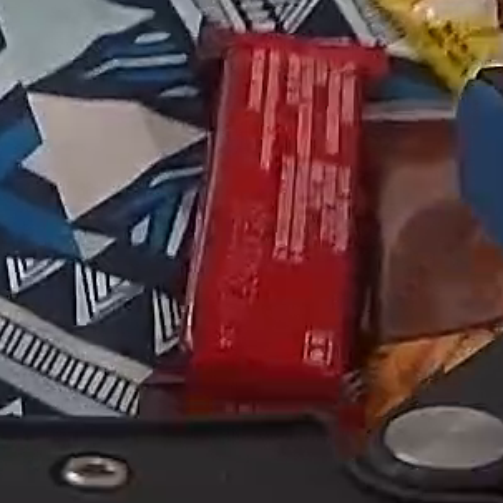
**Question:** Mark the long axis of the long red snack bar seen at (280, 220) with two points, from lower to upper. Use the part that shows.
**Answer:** (263, 403) and (293, 36)

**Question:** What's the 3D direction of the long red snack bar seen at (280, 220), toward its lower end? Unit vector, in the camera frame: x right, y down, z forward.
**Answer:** (-0.07, 0.84, -0.54)

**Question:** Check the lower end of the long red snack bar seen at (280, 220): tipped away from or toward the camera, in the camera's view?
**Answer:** toward the camera

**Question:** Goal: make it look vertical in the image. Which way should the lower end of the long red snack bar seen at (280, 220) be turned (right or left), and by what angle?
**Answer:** turn it 5 degrees right

